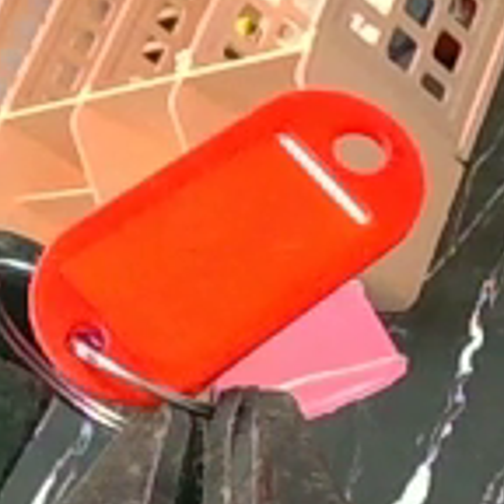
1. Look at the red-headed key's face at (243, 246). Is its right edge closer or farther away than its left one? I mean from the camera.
farther away
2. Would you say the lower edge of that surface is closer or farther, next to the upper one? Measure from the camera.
closer
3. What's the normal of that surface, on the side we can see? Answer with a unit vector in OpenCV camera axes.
[0.20, -0.38, -0.90]
